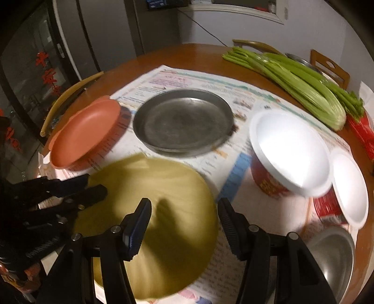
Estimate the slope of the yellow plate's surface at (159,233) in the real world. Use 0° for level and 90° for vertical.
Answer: 1°
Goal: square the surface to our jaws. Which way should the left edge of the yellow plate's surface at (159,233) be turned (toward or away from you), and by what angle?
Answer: turn it 5° toward me
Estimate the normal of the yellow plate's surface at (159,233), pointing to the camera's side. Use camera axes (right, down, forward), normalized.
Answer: [-0.07, -0.57, -0.82]
